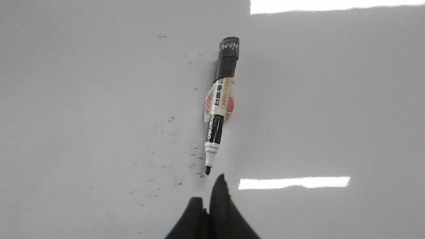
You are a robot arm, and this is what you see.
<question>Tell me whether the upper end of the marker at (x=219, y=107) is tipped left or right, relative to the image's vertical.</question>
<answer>right</answer>
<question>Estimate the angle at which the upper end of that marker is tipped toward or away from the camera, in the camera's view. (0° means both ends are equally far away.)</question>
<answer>away by 15 degrees</answer>
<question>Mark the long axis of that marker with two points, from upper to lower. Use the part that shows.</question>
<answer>(x=232, y=36) and (x=206, y=174)</answer>
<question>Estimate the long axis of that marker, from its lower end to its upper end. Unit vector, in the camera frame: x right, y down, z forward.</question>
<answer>x=0.18, y=-0.96, z=0.22</answer>
